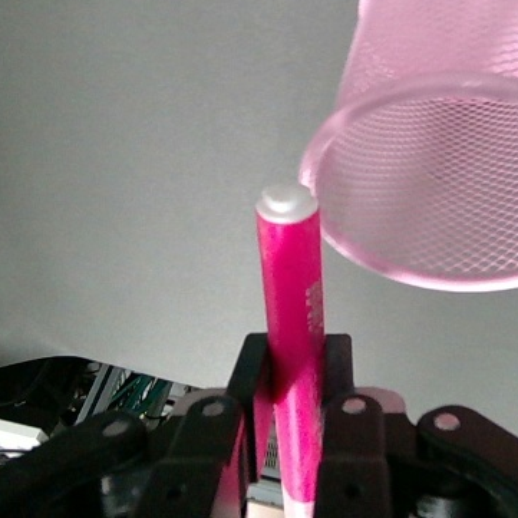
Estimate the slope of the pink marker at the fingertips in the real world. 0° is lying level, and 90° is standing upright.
23 degrees
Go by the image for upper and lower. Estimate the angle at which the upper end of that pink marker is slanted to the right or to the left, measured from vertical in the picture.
left by 3 degrees
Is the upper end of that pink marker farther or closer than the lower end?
closer
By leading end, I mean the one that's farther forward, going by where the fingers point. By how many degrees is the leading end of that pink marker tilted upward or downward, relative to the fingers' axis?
down by 70 degrees
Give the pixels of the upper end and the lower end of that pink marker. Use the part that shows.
<287, 184> and <304, 517>
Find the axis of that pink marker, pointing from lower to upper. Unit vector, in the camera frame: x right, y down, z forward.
[-0.07, -0.83, -0.55]
